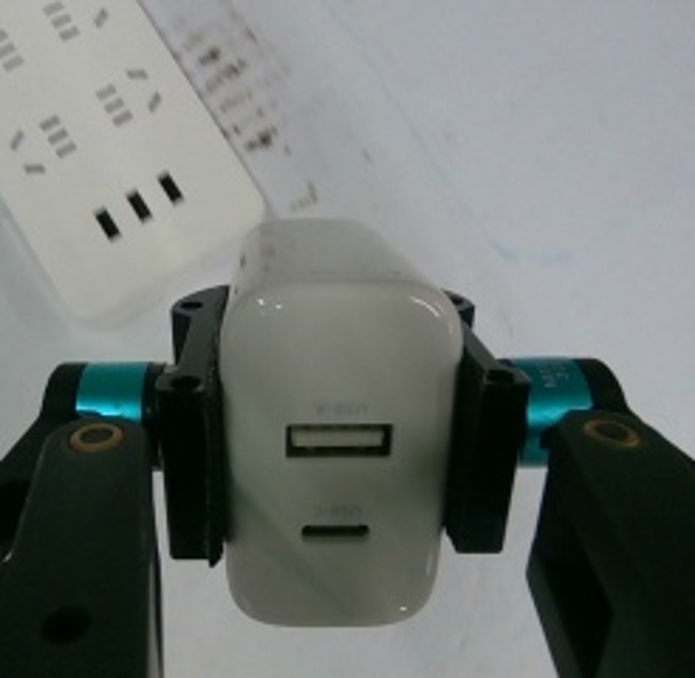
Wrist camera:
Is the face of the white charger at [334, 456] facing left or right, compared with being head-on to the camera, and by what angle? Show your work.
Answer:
Normal (right, down, forward): (0.13, 0.30, -0.95)
Result: 7° right
